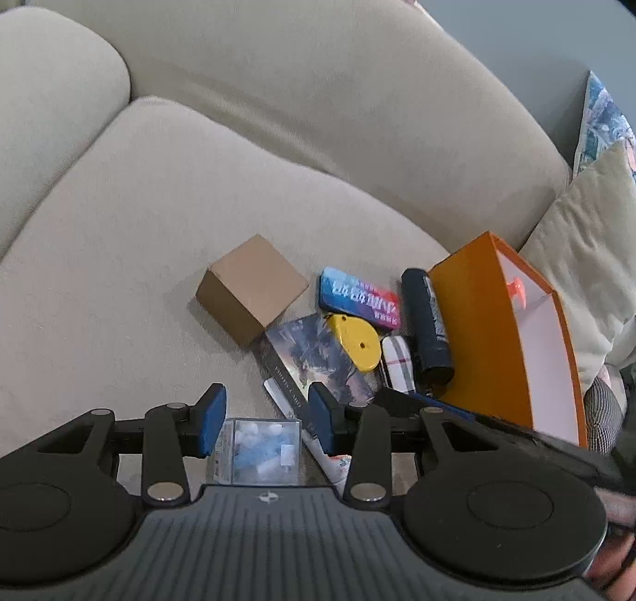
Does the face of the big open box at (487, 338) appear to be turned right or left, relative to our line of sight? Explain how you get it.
Normal (right, down, forward): x=-0.83, y=-0.26, z=-0.49
Result: left

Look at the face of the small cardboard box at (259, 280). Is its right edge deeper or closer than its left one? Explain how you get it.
Normal (right, down, forward): x=0.52, y=-0.40, z=-0.75
Result: deeper

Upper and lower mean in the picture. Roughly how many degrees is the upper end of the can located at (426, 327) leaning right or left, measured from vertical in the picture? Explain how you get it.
Ends: upper (408, 268); lower (441, 386)
Result: left by 16 deg

